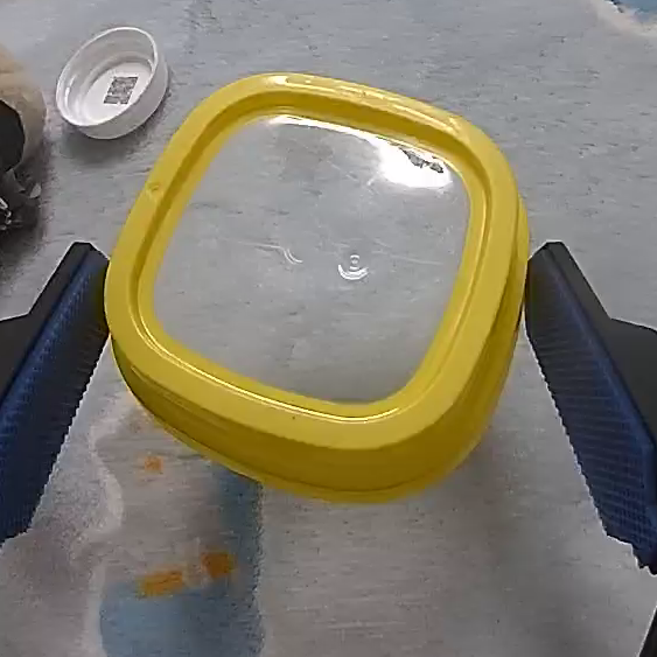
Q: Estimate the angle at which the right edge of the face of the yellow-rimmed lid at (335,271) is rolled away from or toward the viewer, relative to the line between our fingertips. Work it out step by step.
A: Normal (right, down, forward): x=-0.10, y=-0.30, z=-0.95
Line between the fingertips: x=1.00, y=0.00, z=0.02
Result: 7° toward the viewer
